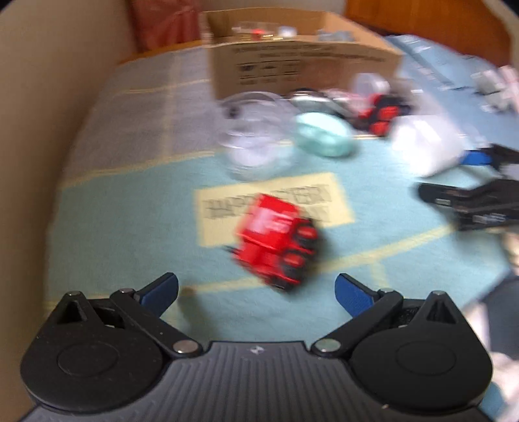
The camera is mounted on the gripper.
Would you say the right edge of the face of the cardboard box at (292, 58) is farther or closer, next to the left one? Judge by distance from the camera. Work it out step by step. Normal (right, down, forward): (0.25, 0.83, -0.50)
Result: farther
